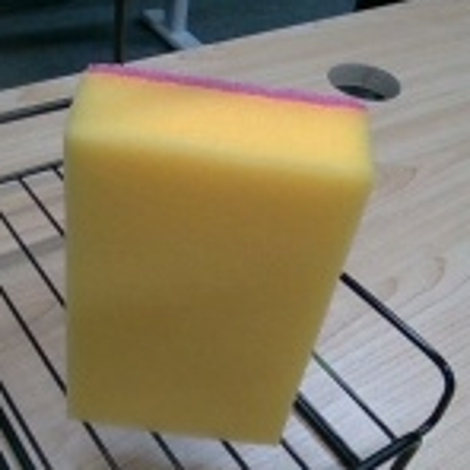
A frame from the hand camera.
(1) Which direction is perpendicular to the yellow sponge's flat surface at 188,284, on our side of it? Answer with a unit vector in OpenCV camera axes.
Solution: x=-0.01, y=0.63, z=-0.77
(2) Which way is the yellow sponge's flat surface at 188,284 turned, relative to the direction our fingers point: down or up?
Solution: Down
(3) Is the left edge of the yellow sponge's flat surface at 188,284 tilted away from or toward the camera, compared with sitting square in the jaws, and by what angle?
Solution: 6° away
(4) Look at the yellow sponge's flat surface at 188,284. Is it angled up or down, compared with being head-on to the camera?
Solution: Down
